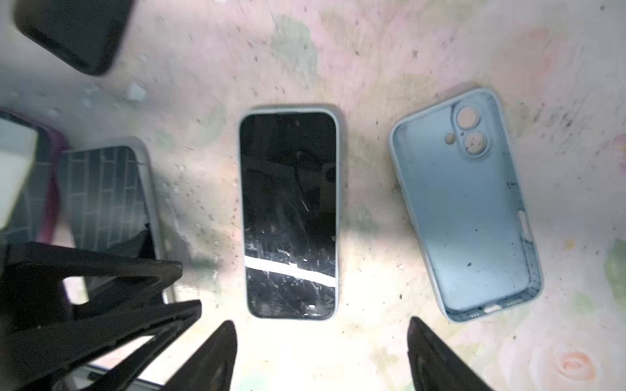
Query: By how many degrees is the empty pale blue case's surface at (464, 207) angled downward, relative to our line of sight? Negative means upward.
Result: 8
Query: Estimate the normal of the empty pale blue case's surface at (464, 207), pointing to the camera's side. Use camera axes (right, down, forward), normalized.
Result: (-0.08, 0.08, -0.99)
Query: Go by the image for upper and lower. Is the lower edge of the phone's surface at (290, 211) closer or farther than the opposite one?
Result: Farther
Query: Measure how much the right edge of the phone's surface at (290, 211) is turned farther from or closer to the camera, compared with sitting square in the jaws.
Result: Closer to the camera by 4 degrees
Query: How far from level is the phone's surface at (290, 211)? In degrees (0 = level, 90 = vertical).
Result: 3 degrees
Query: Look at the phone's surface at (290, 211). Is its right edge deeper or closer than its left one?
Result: Closer
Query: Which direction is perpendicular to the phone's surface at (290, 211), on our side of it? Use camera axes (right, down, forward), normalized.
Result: (-0.08, 0.12, -0.99)
